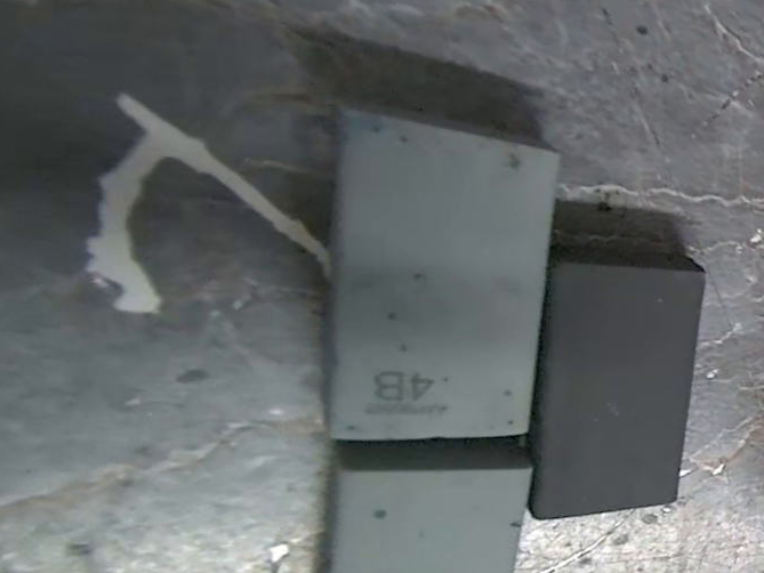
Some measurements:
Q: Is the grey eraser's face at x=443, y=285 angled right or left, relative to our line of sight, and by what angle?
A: Right by 7°.
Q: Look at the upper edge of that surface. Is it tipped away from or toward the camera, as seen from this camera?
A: Toward.
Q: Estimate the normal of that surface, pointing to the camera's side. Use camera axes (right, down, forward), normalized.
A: (0.08, 0.31, -0.95)
